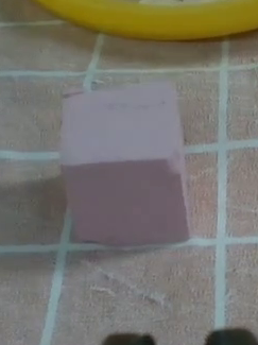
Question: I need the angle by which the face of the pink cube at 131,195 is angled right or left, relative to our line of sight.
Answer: left by 5 degrees

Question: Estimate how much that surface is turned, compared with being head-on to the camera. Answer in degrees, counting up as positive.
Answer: -45

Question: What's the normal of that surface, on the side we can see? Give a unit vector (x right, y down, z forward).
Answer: (-0.07, 0.69, -0.72)

